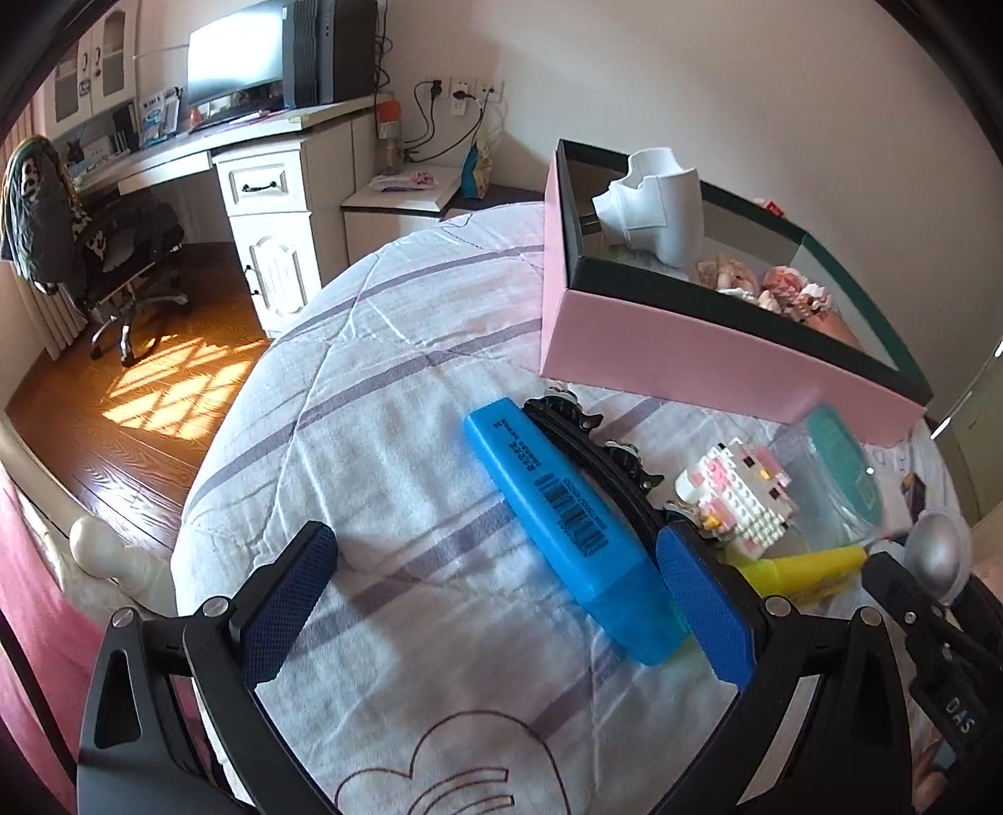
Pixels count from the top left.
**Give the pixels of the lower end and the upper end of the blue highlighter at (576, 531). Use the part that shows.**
(669, 656) and (482, 404)

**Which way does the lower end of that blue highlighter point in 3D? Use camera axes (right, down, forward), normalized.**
x=0.53, y=0.70, z=-0.48

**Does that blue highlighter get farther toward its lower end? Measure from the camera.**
no

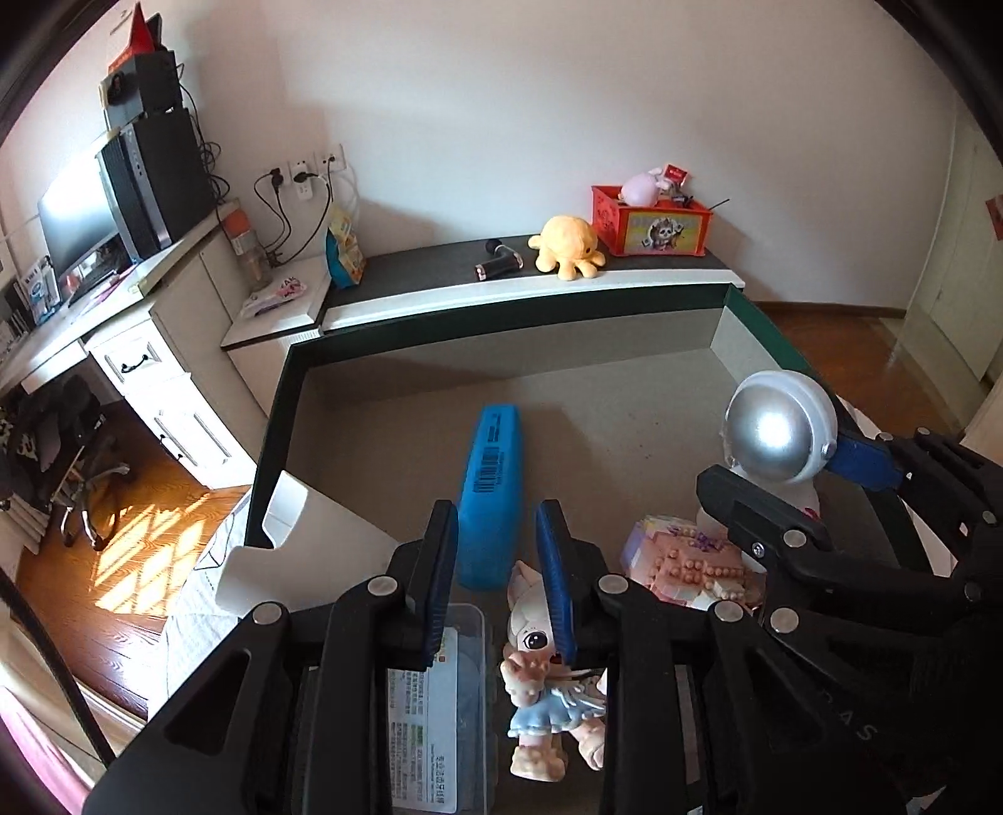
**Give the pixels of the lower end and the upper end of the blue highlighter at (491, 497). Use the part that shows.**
(480, 591) and (501, 403)

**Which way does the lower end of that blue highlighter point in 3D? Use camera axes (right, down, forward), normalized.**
x=-0.07, y=0.64, z=-0.76

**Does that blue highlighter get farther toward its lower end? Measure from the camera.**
no

